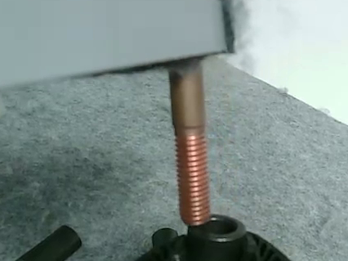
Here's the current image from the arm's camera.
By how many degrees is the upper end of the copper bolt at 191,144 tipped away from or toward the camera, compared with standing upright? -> away by 17 degrees
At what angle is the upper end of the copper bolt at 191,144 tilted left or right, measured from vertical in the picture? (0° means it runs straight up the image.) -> left by 4 degrees
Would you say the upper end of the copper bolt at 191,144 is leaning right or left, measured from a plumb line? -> left
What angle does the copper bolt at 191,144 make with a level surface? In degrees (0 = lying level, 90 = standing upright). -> 68 degrees
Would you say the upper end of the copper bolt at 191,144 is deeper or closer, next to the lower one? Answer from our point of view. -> closer
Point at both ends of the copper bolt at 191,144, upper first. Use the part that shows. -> 185,60 and 197,224
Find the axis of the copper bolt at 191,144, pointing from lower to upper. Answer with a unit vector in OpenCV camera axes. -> [-0.08, -0.97, -0.24]
